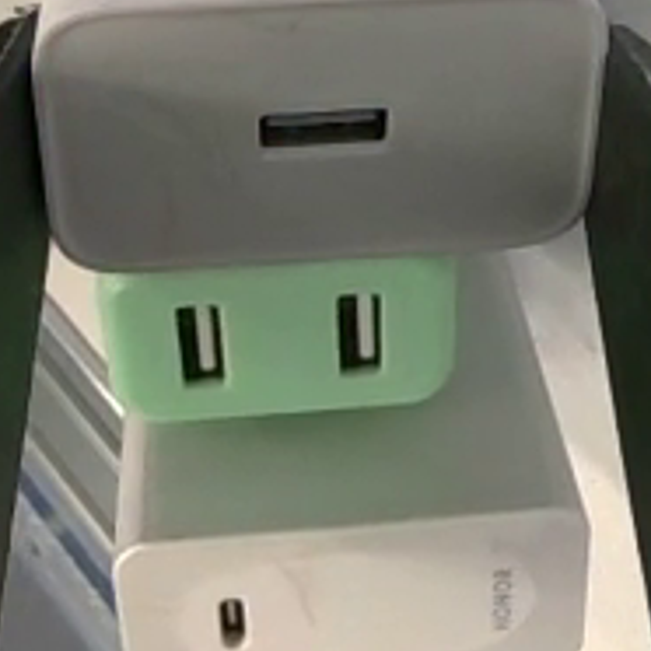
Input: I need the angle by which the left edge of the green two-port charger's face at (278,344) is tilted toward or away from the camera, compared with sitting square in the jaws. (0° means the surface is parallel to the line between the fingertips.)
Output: 4° toward the camera.
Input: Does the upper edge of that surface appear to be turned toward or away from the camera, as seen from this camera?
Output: Toward the camera.
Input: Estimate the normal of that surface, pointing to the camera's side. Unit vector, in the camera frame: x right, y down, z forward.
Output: (0.05, 0.63, -0.77)
